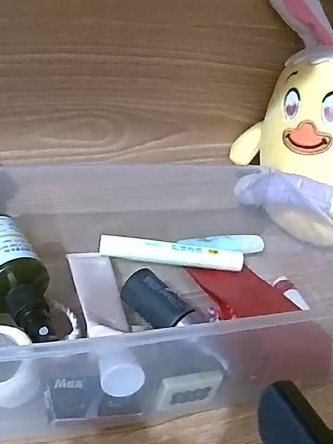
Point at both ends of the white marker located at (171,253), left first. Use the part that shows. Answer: (99,245) and (244,262)
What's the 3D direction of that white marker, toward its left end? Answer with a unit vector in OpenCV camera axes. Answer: (-0.99, -0.12, -0.06)
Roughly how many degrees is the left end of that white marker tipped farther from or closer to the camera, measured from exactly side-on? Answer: 5 degrees closer.
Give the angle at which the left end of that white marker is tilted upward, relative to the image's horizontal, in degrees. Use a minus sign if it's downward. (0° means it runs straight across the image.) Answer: 7
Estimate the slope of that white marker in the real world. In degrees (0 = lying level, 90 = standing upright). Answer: 2 degrees.
